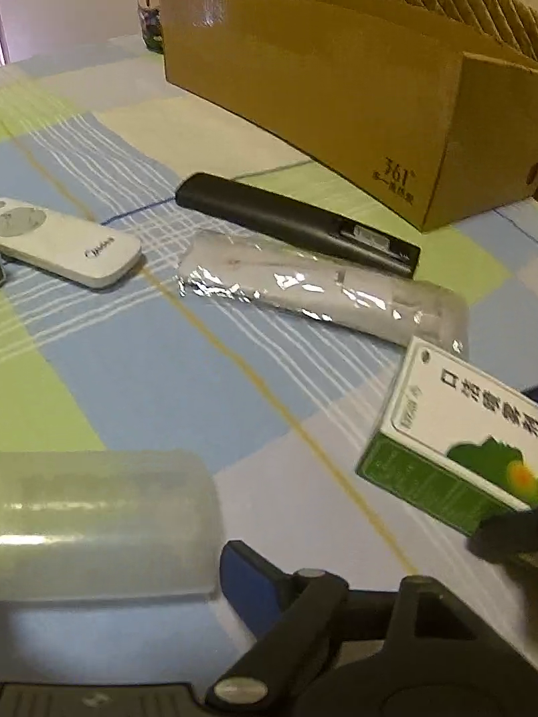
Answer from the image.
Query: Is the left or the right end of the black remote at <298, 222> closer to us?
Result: Right
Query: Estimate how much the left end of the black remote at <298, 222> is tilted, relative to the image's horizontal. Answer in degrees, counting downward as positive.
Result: -19
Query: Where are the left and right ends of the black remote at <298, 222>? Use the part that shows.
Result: <177, 187> and <416, 268>
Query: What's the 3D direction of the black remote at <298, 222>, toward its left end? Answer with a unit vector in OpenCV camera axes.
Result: x=-0.90, y=-0.38, z=0.20
